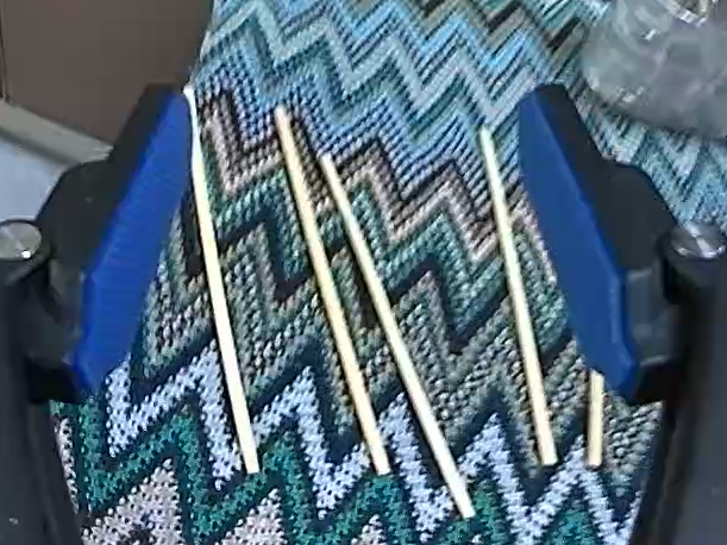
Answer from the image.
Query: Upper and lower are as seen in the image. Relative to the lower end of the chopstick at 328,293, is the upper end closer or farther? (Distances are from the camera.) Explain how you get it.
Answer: Ends: upper 277,107; lower 384,474
Axis, lower to upper (right, down, forward): [-0.27, -0.89, 0.36]
Result: Farther
